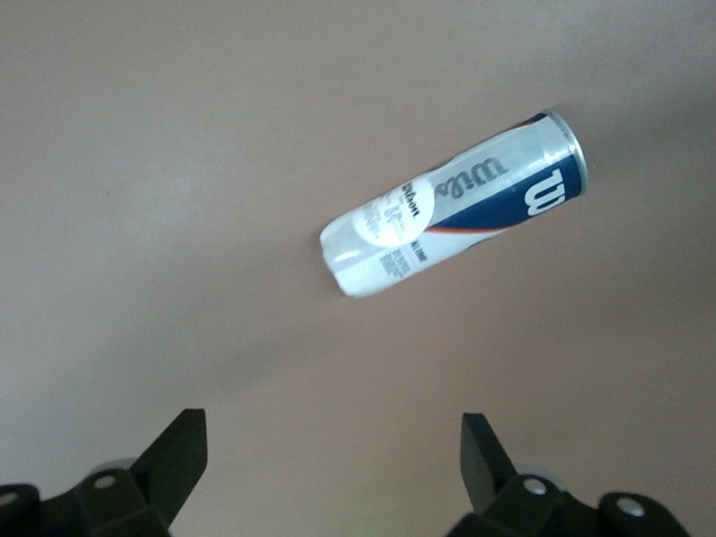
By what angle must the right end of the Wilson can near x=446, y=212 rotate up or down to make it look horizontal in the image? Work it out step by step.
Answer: Ends: right x=579, y=144; left x=330, y=271
Result: turn it down by 27°
